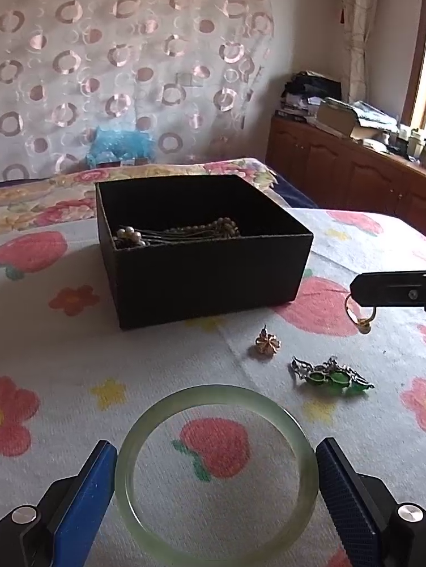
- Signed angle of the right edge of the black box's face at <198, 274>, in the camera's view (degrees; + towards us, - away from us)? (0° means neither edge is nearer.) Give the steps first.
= Normal (right, down, forward): [0.36, 0.56, -0.75]
Result: -23
